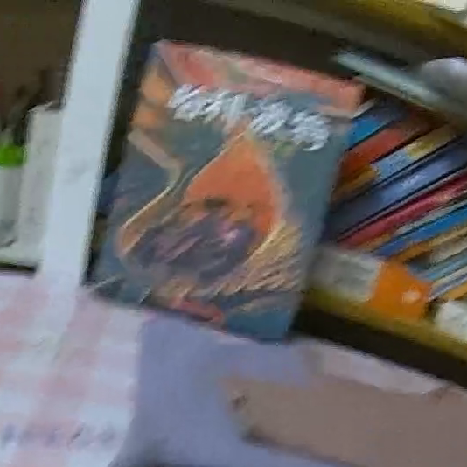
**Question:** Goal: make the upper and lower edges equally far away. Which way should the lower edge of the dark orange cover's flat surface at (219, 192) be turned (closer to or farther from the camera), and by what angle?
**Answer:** Turn it 7° farther from the camera.

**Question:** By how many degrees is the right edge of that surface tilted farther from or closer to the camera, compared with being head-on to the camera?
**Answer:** 6° closer to the camera.

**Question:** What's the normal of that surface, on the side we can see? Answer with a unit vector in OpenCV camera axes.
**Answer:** x=-0.09, y=-0.06, z=-0.99

